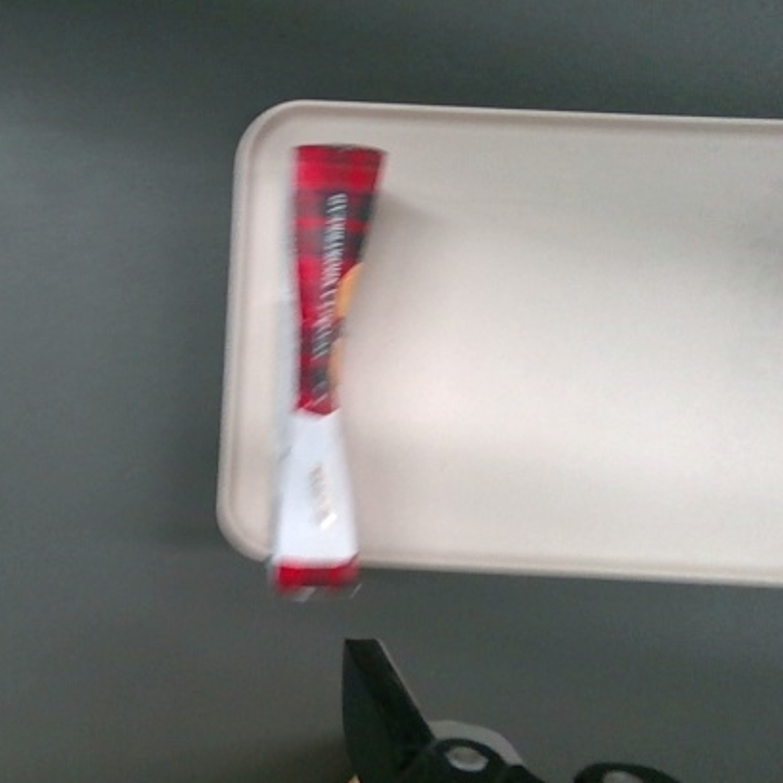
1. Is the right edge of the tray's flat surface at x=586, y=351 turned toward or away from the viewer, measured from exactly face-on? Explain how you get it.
Normal (right, down, forward): (0.24, 0.14, -0.96)
Result: Away from the viewer
